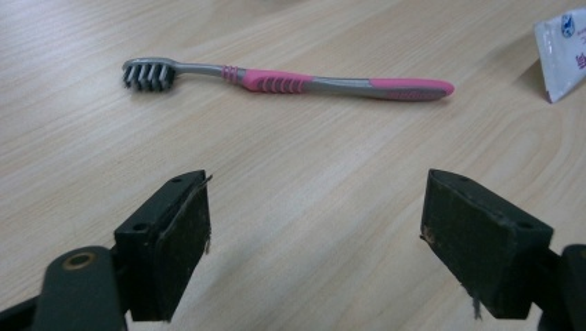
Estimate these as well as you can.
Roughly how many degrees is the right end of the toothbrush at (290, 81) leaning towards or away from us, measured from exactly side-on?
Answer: 3° towards
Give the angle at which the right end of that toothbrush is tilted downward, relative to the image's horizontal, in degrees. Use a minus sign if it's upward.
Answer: 5
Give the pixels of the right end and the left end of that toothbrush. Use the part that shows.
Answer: (452, 96) and (122, 67)
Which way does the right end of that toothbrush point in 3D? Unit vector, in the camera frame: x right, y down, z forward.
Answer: [1.00, 0.09, 0.00]
